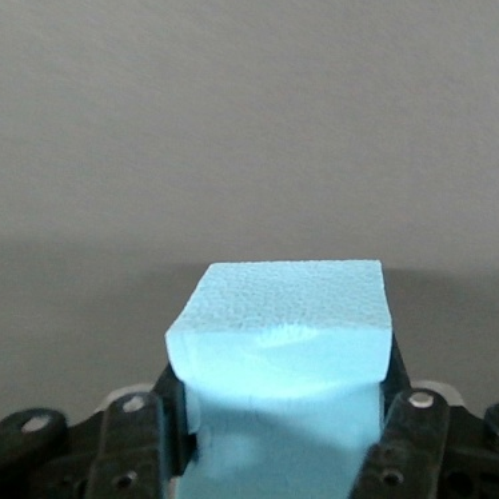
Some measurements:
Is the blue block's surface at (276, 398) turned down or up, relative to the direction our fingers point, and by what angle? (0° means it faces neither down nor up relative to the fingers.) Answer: 3 deg down.
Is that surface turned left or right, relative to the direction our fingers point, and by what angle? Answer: 1 deg left.
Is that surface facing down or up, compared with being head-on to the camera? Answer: Down.
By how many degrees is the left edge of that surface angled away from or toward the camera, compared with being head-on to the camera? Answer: 6 deg away from the camera.
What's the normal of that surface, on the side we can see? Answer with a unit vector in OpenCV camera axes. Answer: (-0.15, 0.26, -0.95)
